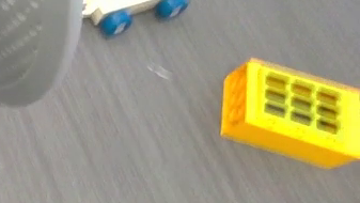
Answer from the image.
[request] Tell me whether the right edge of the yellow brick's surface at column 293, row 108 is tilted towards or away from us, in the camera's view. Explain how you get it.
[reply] Normal (right, down, forward): x=0.50, y=-0.41, z=-0.76
Result: Away
